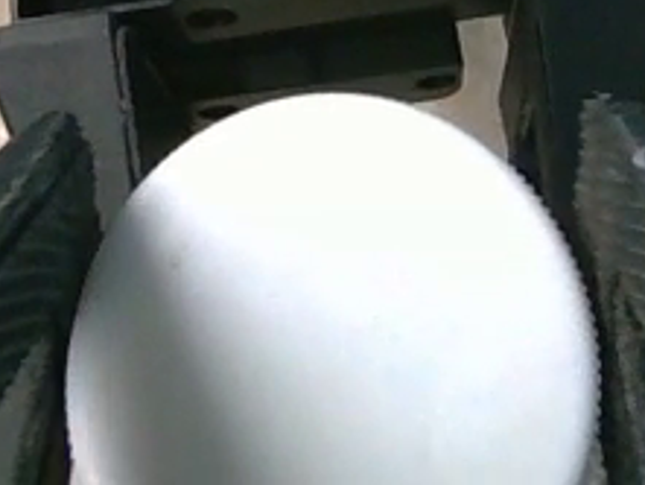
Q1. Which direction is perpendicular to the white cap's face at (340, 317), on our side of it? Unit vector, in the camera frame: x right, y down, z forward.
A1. x=-0.09, y=-0.08, z=-0.99

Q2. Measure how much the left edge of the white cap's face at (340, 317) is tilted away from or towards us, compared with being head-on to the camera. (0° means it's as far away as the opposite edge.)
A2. away by 4°

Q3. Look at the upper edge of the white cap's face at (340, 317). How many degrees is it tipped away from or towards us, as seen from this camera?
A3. away by 2°

